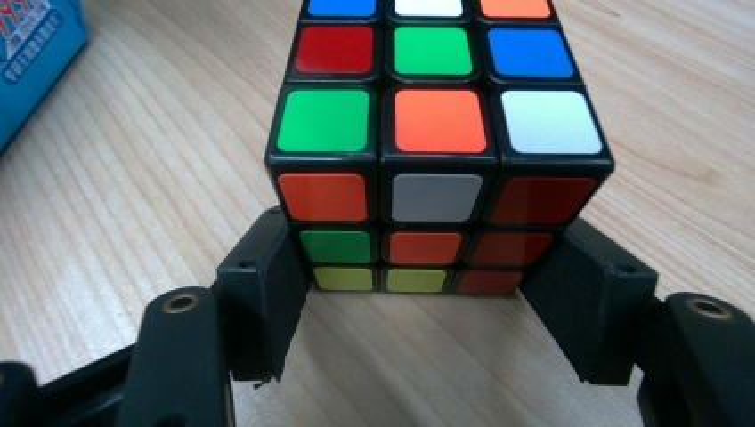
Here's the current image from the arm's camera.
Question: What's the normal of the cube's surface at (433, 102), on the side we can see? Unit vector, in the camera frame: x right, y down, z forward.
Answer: x=0.00, y=-0.46, z=-0.89

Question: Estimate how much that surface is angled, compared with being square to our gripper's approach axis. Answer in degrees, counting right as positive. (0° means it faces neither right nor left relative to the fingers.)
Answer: -1

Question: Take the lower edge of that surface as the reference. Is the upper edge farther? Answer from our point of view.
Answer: Yes.

